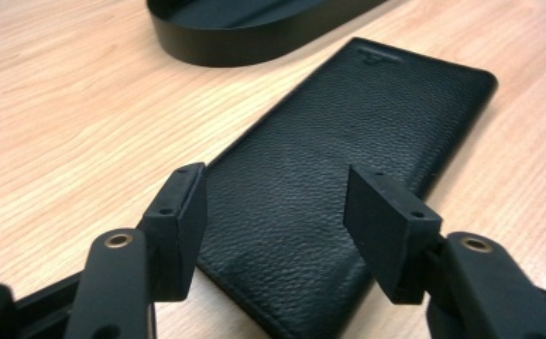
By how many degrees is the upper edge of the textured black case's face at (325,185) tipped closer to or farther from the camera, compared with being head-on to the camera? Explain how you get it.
Normal (right, down, forward): [-0.03, -0.62, -0.78]
Result: 36 degrees farther from the camera
